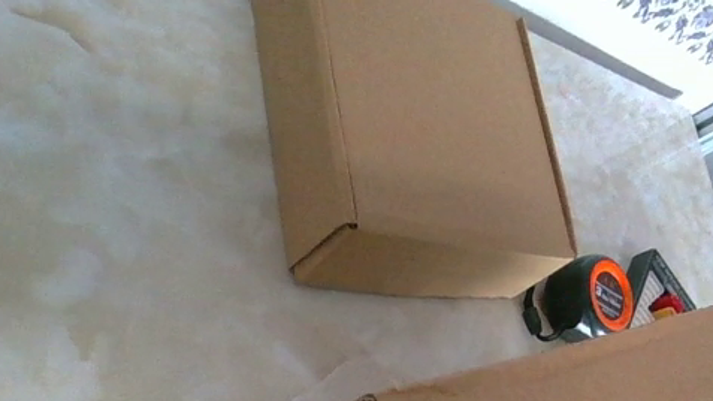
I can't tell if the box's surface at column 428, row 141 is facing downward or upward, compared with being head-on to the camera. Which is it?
upward
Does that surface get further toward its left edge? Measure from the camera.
nope
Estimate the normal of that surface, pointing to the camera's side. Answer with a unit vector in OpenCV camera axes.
(0.55, -0.44, -0.71)
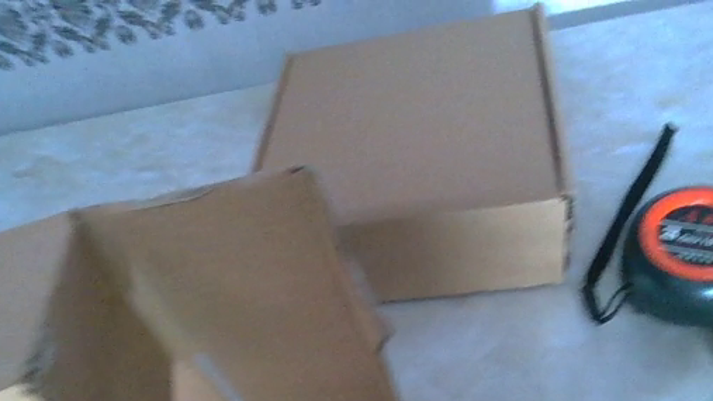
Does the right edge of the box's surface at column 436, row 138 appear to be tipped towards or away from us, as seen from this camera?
towards us
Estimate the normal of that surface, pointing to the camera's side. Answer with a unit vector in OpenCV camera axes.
(-0.25, -0.72, -0.65)
